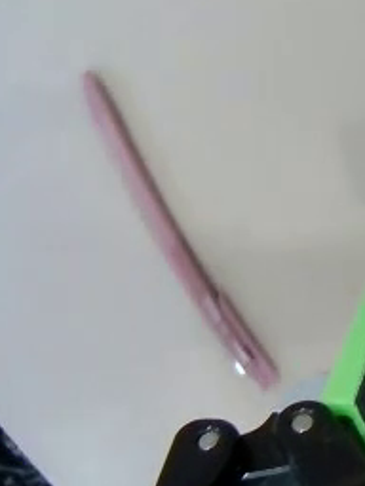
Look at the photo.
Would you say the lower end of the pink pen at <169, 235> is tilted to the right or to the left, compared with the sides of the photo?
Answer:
right
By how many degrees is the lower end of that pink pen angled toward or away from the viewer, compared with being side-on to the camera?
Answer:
13° away
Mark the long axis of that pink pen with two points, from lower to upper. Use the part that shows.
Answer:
<270, 387> and <84, 73>
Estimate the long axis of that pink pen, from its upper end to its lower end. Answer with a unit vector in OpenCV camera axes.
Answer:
[0.51, 0.83, 0.23]
